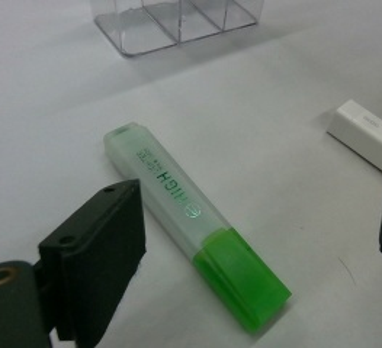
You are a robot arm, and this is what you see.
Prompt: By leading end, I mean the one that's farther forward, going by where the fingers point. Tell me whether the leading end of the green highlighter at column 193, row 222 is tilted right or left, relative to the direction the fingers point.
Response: left

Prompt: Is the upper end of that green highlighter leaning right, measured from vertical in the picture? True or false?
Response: false

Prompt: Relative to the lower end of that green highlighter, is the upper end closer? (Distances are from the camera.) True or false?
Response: false

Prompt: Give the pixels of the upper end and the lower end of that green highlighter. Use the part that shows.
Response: column 117, row 126 and column 270, row 319

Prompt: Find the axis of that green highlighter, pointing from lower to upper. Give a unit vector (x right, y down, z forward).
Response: (-0.58, -0.69, 0.44)

